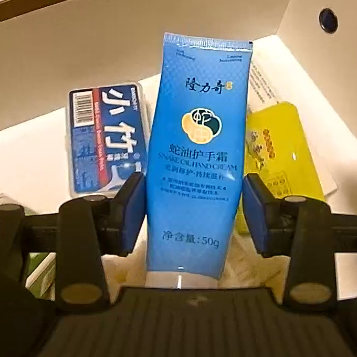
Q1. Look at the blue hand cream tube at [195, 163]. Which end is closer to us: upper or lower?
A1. the lower end

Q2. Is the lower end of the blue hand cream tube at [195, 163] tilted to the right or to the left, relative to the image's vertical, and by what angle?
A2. to the left by 5°

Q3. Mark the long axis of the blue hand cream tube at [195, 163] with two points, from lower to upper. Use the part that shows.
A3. [185, 290] and [205, 35]

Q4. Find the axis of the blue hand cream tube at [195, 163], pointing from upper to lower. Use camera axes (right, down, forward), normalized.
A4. [-0.09, 0.96, -0.25]

